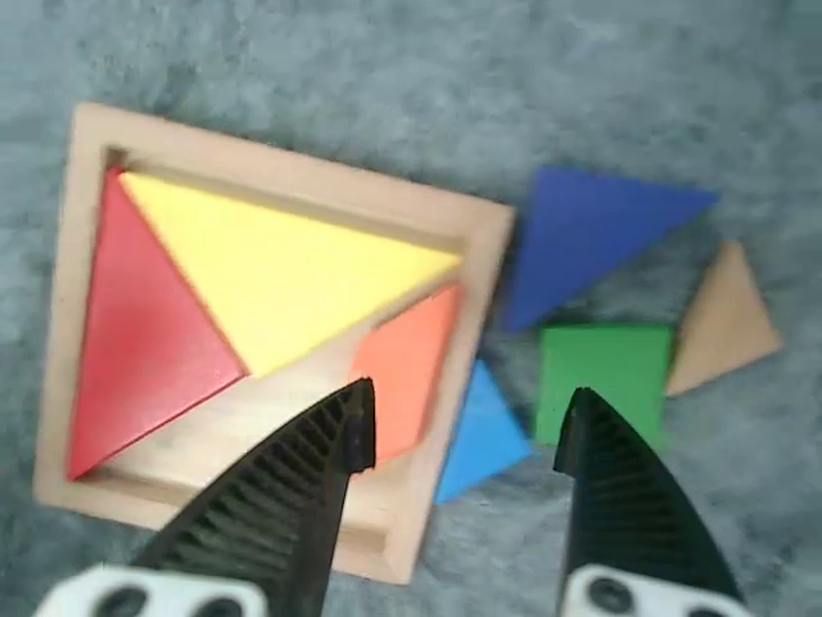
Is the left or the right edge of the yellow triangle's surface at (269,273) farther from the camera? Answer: The left edge
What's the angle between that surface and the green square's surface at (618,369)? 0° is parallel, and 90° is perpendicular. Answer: 3 deg
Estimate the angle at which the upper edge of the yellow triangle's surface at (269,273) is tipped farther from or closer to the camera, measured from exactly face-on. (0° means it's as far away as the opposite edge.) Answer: Closer to the camera by 8 deg
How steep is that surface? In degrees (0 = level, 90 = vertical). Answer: 2 deg
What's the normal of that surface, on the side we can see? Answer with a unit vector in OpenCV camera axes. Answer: x=-0.08, y=0.19, z=-0.98
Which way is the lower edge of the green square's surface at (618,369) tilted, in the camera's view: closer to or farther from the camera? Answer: Farther from the camera
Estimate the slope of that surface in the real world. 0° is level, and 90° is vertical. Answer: 2 deg
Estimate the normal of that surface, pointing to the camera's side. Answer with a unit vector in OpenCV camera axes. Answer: x=-0.11, y=0.24, z=-0.96
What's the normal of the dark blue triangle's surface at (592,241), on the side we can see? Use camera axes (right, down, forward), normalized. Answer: x=-0.05, y=0.20, z=-0.98
